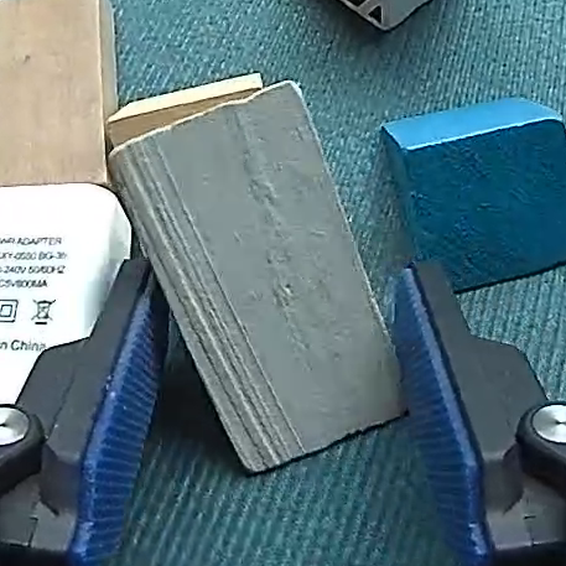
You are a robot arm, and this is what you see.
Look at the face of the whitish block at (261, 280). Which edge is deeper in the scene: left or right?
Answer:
Right
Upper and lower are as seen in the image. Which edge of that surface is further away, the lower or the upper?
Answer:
Lower
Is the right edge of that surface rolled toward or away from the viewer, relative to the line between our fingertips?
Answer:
Away
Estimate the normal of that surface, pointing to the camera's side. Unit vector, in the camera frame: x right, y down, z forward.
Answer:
(0.22, 0.26, -0.94)
